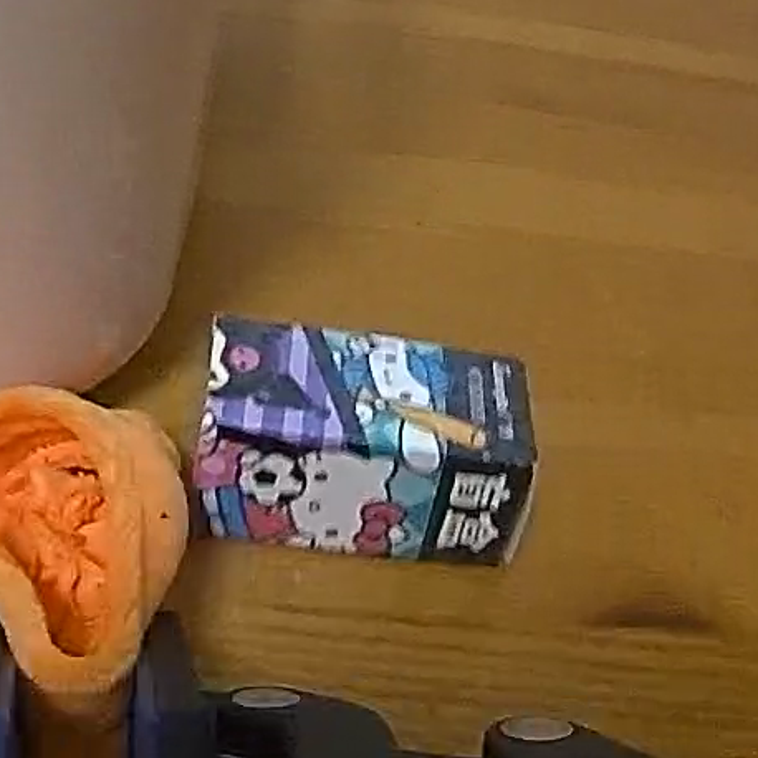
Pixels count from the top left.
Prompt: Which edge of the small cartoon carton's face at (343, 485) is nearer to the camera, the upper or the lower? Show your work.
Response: Normal (right, down, forward): [0.03, 0.63, -0.78]
Result: The upper edge.

